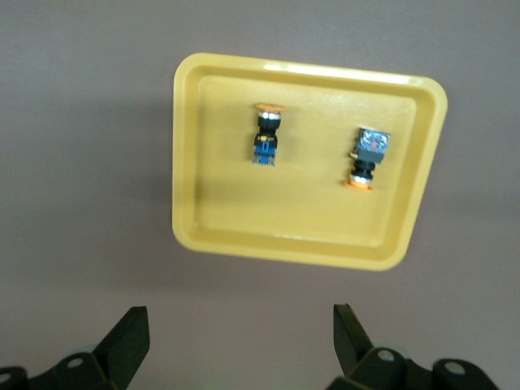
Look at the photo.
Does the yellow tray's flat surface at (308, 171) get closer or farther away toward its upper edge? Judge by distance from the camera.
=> Closer
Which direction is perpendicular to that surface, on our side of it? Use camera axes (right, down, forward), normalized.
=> x=-0.06, y=0.32, z=-0.95
